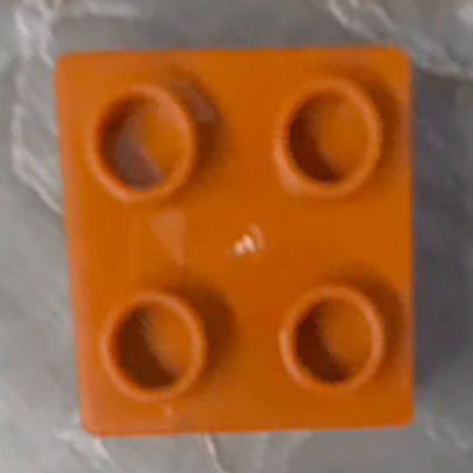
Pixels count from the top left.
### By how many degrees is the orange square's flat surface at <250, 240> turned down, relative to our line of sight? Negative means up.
-3

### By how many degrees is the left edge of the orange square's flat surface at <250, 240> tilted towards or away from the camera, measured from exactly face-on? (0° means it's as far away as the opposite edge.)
towards by 1°

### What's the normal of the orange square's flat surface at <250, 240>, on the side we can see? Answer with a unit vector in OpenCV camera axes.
[0.01, -0.06, -1.00]

